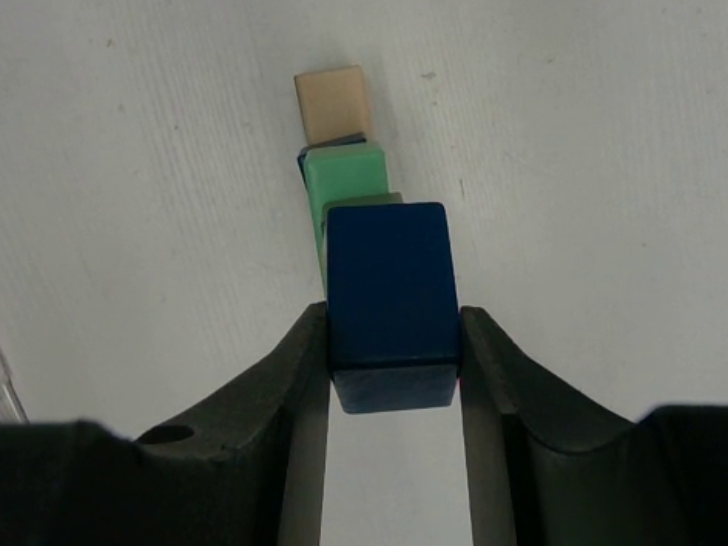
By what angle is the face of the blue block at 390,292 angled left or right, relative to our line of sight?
0°

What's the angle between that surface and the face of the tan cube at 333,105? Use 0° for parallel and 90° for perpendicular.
42°

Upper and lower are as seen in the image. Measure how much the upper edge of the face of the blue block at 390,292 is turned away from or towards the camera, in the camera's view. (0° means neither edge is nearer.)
away by 22°

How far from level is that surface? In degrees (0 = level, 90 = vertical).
43°

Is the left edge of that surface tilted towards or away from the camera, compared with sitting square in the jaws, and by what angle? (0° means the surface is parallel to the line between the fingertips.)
towards by 2°

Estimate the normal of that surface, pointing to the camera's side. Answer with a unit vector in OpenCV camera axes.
(-0.03, -0.40, -0.91)

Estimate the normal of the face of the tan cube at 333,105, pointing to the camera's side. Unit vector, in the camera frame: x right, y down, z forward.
(0.02, 0.31, -0.95)

